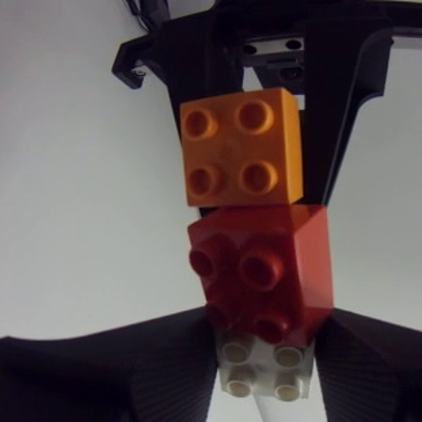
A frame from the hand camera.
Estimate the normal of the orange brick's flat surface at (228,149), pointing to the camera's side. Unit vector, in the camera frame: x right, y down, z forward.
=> [-0.35, 0.14, -0.93]
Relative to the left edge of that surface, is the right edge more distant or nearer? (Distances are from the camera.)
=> Nearer
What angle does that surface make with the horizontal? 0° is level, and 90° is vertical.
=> 83°
